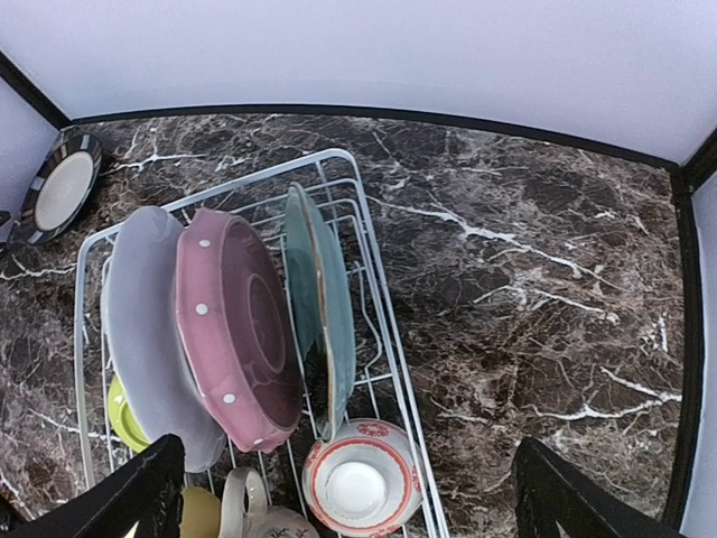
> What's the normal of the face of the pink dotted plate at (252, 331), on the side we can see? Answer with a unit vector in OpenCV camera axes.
x=0.97, y=-0.23, z=-0.09
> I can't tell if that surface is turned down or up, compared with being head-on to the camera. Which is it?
Up
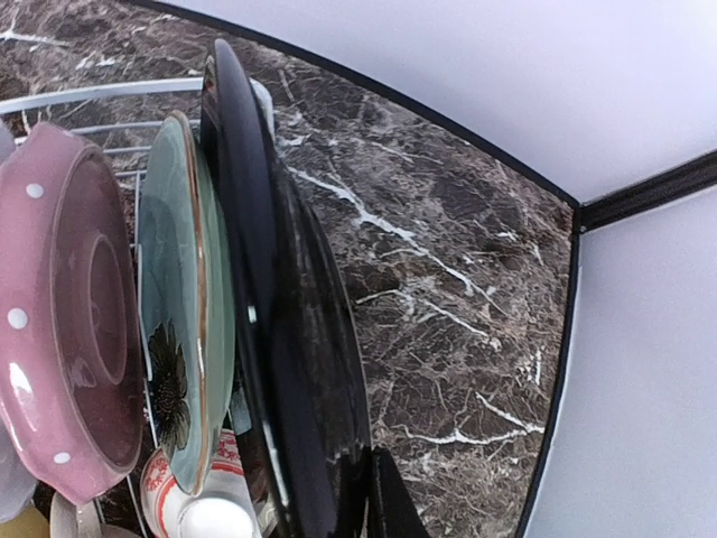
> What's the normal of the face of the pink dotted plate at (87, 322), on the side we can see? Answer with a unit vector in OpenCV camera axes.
x=0.93, y=-0.08, z=0.37
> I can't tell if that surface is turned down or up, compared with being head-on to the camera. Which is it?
Up
